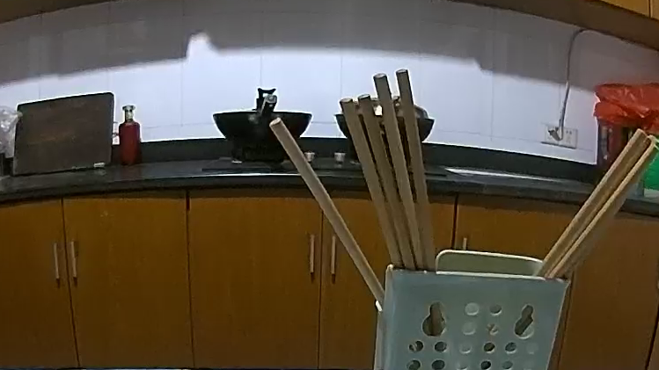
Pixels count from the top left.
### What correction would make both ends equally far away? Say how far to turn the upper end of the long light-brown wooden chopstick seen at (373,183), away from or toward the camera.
turn it 26 deg away from the camera

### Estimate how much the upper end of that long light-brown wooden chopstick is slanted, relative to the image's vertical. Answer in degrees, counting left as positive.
18

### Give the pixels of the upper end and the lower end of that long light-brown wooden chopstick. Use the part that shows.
(344,98) and (399,268)

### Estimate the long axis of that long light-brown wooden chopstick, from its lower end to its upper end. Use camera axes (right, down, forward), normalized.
[-0.31, -0.86, -0.41]

